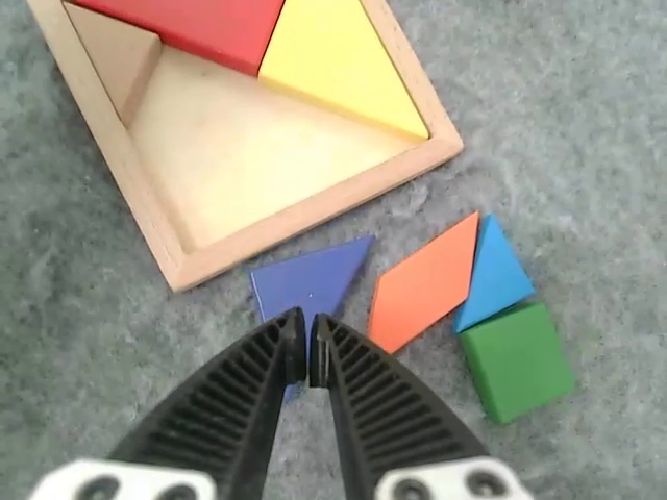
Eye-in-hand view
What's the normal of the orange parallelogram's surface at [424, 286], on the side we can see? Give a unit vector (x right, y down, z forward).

x=0.14, y=-0.16, z=-0.98

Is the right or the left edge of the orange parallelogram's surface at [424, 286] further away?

right

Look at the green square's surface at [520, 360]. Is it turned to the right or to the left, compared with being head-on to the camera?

right

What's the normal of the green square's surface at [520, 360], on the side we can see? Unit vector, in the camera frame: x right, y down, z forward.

x=0.17, y=-0.15, z=-0.97

